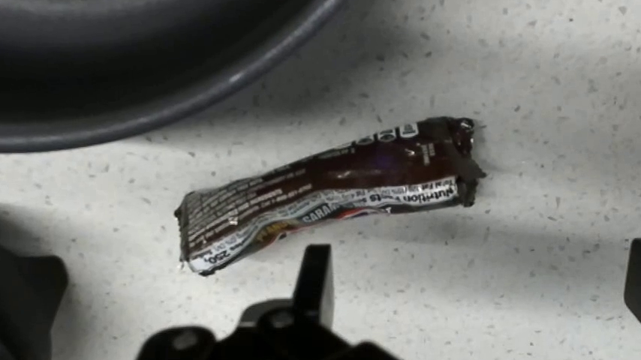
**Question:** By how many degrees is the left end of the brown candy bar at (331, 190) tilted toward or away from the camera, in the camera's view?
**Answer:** away by 11°

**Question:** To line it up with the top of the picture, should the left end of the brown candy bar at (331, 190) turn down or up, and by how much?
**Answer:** turn it up by 16°

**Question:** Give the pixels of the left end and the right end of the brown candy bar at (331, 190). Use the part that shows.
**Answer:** (174, 235) and (481, 147)

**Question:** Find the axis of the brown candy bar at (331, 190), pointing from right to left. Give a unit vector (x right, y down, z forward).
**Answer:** x=-0.94, y=0.28, z=0.19

